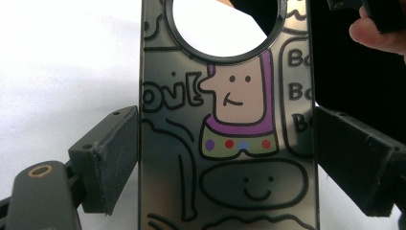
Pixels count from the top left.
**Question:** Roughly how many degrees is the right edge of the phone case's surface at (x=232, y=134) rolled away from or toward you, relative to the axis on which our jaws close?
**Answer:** 2 deg toward.

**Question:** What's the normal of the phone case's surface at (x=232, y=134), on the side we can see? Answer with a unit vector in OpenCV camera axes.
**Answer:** [-0.03, -0.04, -1.00]

